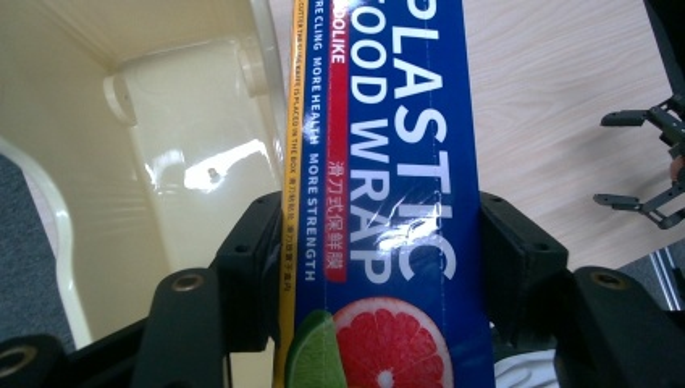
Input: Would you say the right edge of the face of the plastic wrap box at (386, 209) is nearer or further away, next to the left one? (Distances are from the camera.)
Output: further away
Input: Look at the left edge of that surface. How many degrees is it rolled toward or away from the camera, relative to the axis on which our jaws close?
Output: 5 degrees toward the camera
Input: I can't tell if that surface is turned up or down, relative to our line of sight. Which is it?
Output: up
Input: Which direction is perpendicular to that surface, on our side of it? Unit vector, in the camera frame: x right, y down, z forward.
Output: x=0.08, y=-0.27, z=-0.96
